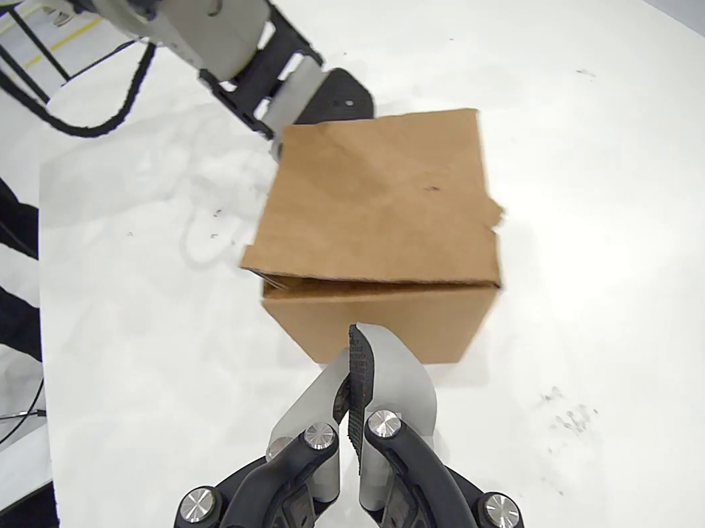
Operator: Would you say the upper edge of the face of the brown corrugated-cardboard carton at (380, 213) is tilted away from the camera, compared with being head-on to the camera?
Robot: Yes
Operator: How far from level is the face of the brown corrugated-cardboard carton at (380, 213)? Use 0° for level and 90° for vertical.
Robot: 1°
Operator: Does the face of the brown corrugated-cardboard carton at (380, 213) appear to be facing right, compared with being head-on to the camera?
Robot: No
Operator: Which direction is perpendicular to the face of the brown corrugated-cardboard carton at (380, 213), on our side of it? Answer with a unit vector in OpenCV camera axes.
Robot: [-0.20, -0.55, -0.81]
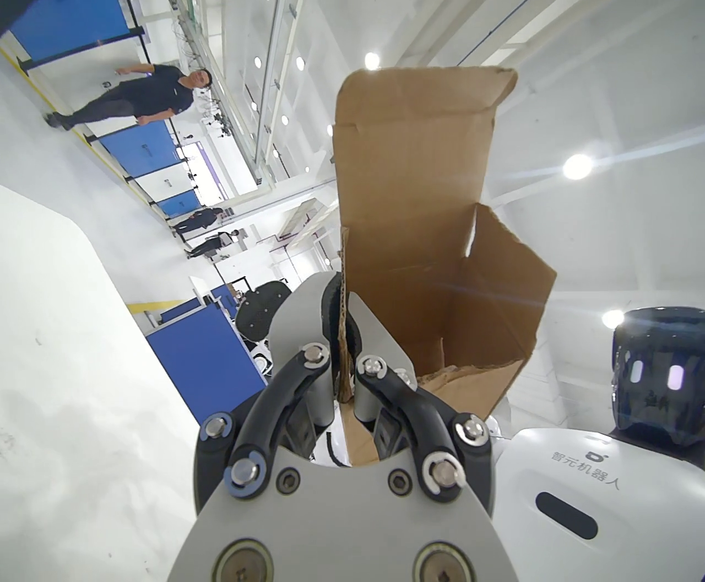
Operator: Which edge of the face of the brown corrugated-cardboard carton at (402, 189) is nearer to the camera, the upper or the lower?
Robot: Upper
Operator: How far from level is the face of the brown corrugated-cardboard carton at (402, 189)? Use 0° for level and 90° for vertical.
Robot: 67°
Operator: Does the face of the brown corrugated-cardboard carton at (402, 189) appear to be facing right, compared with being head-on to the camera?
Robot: Yes
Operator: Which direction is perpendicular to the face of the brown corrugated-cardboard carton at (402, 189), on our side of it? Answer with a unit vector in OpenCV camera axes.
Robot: [0.19, 0.63, -0.75]
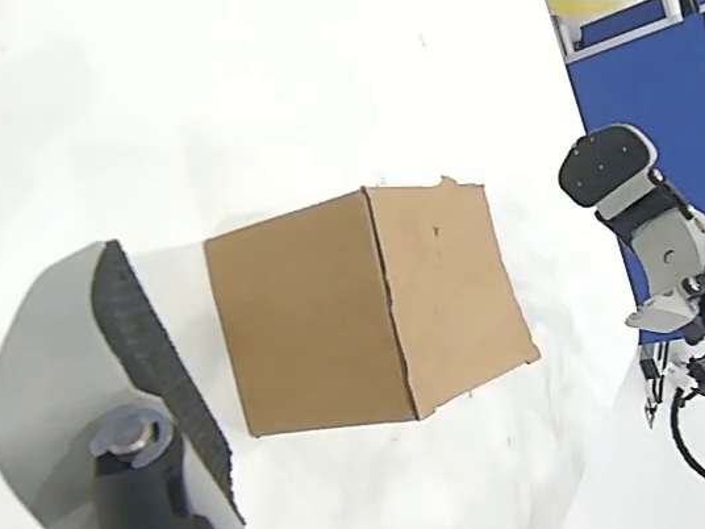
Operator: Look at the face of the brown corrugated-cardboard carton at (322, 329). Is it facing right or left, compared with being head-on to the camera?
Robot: Left
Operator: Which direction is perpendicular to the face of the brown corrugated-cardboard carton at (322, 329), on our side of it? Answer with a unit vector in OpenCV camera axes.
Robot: [-0.59, 0.08, -0.81]
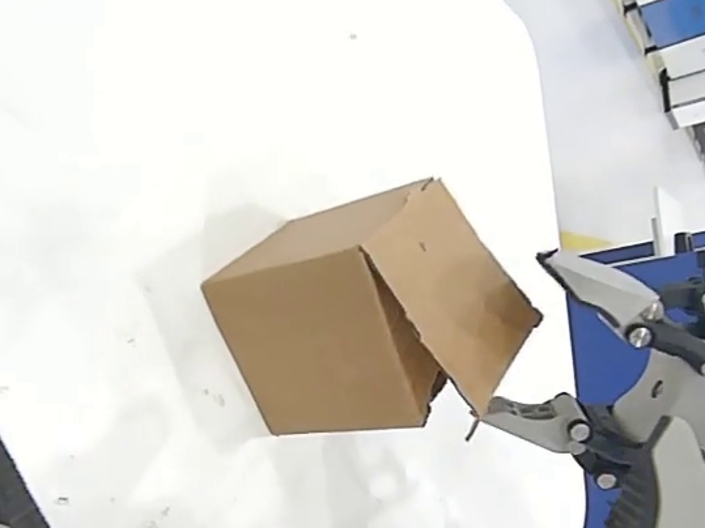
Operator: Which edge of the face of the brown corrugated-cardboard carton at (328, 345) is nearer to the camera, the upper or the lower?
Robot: Upper
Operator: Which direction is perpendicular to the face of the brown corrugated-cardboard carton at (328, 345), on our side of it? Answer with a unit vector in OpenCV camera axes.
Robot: [-0.40, 0.35, -0.85]
